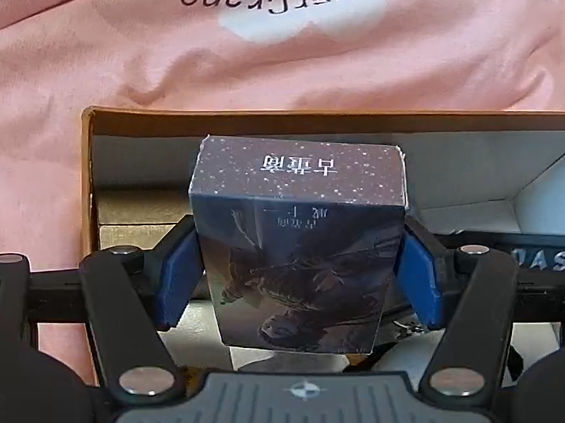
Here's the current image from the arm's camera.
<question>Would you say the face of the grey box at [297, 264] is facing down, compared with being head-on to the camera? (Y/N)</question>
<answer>Y</answer>
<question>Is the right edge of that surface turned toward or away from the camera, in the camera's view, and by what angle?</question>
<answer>toward the camera by 4°</answer>
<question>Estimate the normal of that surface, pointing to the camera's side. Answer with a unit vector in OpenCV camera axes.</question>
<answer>[-0.07, 0.66, -0.75]</answer>
